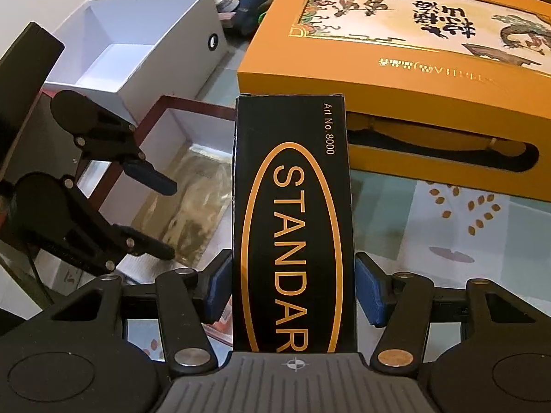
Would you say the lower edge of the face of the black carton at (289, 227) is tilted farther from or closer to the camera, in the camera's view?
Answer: closer
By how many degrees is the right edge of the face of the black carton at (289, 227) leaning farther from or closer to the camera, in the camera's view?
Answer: 2° closer
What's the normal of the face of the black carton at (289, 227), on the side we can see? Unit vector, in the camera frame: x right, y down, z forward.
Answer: x=-0.08, y=-0.23, z=-0.97
